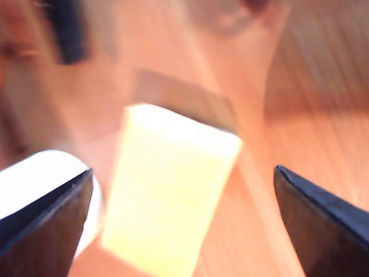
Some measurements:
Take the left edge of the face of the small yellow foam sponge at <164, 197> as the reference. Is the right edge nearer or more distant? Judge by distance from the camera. Nearer
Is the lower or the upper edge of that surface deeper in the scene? The lower edge
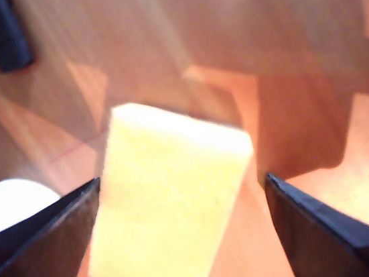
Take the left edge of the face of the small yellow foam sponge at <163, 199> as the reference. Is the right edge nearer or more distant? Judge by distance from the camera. Nearer
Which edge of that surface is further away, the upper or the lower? The lower edge
